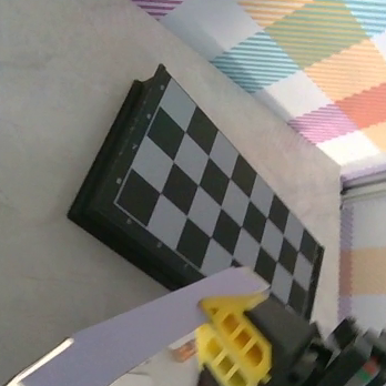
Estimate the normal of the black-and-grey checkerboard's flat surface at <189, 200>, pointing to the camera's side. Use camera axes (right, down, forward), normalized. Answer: [0.72, -0.20, -0.66]
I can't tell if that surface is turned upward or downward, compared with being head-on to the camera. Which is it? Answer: up
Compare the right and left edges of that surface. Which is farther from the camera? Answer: right
